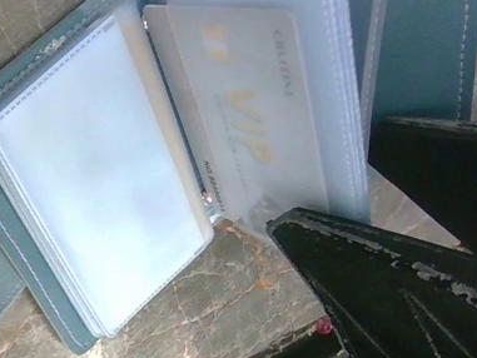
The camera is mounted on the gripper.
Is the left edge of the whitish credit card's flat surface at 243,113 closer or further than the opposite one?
Further
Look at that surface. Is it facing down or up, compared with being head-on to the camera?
Down
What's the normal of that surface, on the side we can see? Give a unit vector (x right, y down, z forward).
[-0.56, 0.57, -0.60]
